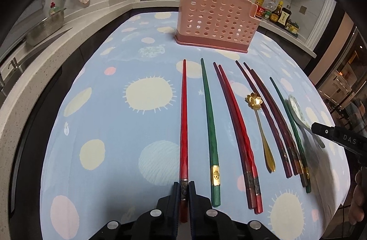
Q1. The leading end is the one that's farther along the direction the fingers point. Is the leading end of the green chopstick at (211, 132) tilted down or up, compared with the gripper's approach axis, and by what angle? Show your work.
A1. Ends: upper (201, 58); lower (216, 206)
Axis, lower to upper (right, down, forward): [0.01, -0.81, 0.59]
Fingers: [-0.01, -0.06, 1.00]
Result: Up by 50 degrees.

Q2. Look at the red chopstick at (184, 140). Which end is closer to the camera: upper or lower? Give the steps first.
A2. Ends: lower (183, 222); upper (184, 59)
Axis, upper to lower (right, down, forward): [-0.01, 0.80, -0.60]
Result: The lower end.

